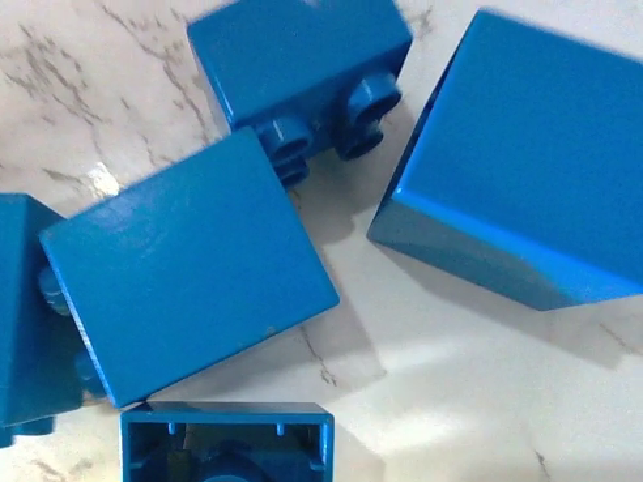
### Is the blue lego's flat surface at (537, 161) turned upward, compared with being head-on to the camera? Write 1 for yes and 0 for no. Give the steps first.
Normal (right, down, forward): (0.06, -0.21, -0.98)
Result: 1

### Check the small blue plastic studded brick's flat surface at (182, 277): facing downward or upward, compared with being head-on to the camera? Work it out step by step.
Normal (right, down, forward): (0.06, -0.23, -0.97)
Result: upward

